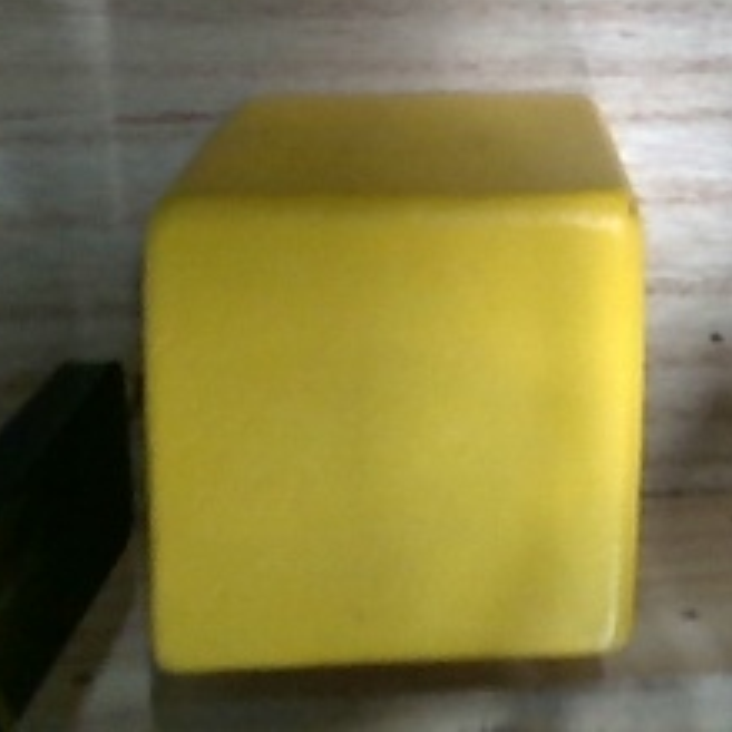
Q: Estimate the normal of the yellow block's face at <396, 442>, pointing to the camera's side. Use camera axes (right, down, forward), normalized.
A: x=-0.05, y=0.39, z=-0.92
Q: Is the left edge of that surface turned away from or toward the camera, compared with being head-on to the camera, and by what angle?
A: 2° away
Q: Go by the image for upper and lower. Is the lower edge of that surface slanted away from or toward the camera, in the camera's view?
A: Away
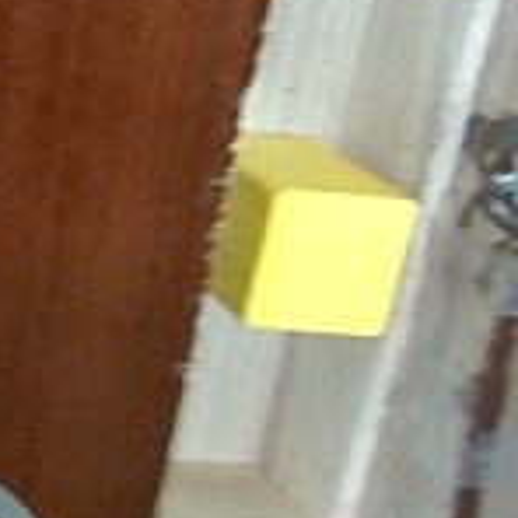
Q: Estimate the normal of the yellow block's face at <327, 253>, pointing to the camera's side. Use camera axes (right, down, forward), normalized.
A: x=0.49, y=0.39, z=-0.78
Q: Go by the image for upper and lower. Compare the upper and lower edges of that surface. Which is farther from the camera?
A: Lower
